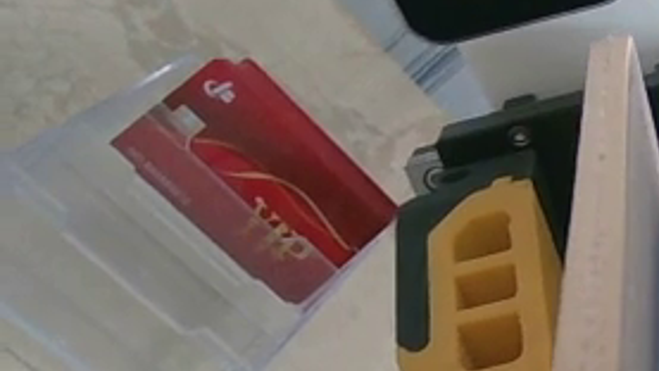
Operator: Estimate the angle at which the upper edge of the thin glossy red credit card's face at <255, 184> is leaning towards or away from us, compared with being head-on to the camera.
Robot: Away from us by 2°.
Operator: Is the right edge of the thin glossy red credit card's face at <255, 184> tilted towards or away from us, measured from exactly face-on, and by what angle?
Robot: Away from us by 1°.
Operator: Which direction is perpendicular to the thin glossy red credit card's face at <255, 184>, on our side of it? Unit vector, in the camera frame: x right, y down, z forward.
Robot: [0.08, -0.03, -1.00]
